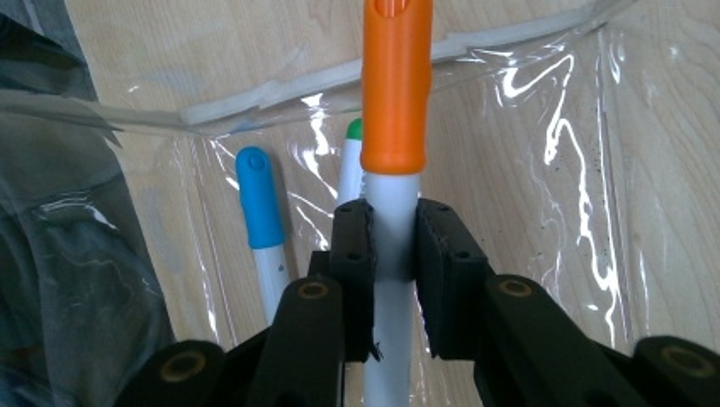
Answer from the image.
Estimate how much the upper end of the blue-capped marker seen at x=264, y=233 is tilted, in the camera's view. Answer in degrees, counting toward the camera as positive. 10
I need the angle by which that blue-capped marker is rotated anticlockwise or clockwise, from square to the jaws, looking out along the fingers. Anticlockwise by 8 deg.
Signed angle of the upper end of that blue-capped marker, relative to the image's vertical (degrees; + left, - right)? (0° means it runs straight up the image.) 9
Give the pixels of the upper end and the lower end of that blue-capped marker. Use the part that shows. x=251, y=146 and x=279, y=321
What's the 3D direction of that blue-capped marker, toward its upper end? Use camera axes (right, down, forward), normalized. x=-0.12, y=-0.98, z=-0.13
